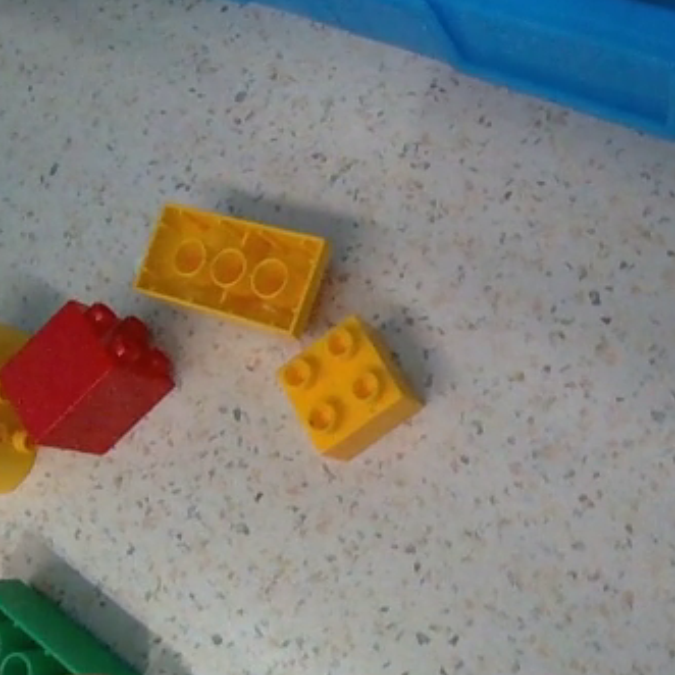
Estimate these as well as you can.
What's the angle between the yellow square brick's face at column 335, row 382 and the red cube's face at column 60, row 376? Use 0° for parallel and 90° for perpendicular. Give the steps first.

Normal (right, down, forward): (-0.43, -0.24, -0.87)
Other normal: (-0.42, -0.25, -0.87)
Result: 1 degree.

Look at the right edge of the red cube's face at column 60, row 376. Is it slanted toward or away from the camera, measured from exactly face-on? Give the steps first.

Normal (right, down, forward): (-0.42, -0.25, -0.87)
Result: Toward.

